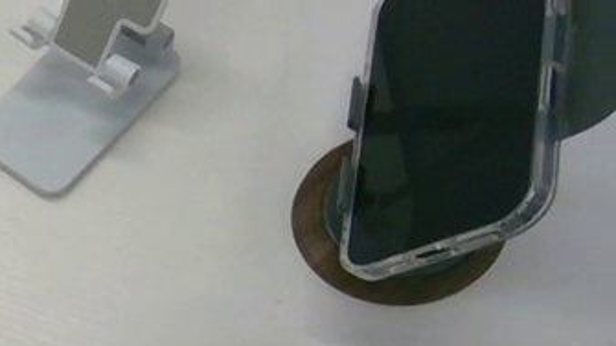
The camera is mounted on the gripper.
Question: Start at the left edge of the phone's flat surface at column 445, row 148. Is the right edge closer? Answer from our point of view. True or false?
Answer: True

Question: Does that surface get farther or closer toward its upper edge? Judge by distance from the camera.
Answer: Farther

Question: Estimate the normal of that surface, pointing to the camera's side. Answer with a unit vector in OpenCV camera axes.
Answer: (-0.69, -0.39, -0.61)

